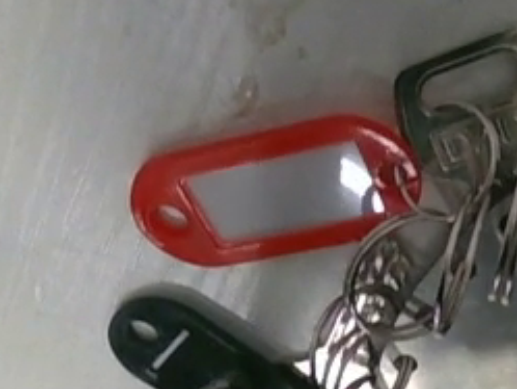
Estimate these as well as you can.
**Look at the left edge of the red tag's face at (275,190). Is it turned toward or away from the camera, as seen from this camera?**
Away from the camera

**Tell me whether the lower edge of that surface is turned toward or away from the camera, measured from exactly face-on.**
Away from the camera

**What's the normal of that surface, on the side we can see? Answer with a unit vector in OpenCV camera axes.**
[-0.21, 0.52, -0.83]

